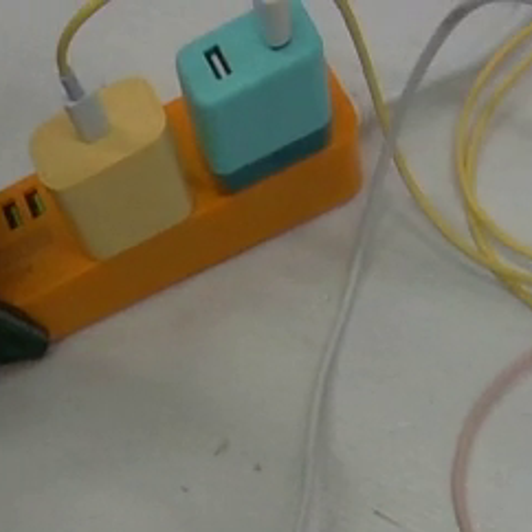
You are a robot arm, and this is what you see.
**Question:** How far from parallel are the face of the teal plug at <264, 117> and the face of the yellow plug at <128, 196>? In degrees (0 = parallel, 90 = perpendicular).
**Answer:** 4°

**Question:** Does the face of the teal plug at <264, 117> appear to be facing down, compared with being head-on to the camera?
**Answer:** yep

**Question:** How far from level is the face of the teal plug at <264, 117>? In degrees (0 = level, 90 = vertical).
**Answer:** 80°

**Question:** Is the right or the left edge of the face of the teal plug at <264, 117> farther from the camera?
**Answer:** the right edge

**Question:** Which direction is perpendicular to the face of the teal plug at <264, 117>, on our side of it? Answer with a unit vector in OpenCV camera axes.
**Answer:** x=0.35, y=0.74, z=-0.58

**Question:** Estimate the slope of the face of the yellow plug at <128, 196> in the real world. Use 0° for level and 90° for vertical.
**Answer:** 83°

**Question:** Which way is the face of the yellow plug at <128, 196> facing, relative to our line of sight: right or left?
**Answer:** right

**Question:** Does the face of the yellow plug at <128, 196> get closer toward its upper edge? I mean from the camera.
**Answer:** yep

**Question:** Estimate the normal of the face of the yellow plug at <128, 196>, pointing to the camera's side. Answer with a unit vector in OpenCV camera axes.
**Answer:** x=0.39, y=0.75, z=-0.53

